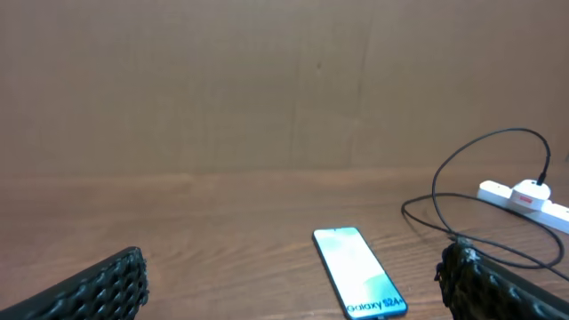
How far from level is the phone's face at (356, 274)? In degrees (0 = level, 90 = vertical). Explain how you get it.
Normal (right, down, forward): x=0.04, y=-0.91, z=-0.41
Up: x=0.05, y=-0.91, z=-0.41
Result: 1 degree
